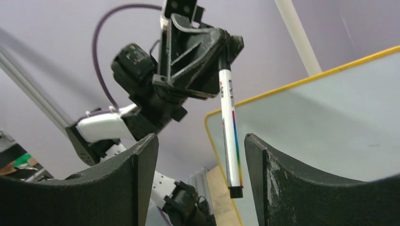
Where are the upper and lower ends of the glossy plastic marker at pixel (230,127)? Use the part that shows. (223,60) and (236,197)
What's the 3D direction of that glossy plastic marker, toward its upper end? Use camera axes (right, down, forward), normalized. (-0.03, -0.91, 0.41)
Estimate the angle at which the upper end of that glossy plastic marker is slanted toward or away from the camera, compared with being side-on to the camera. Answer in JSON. {"direction": "away", "degrees": 22}
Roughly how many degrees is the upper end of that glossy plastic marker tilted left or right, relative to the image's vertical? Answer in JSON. {"direction": "left", "degrees": 5}
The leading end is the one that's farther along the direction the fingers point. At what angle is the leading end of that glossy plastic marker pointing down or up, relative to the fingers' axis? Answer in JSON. {"direction": "up", "degrees": 20}
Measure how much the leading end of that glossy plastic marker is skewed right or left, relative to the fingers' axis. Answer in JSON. {"direction": "left", "degrees": 2}
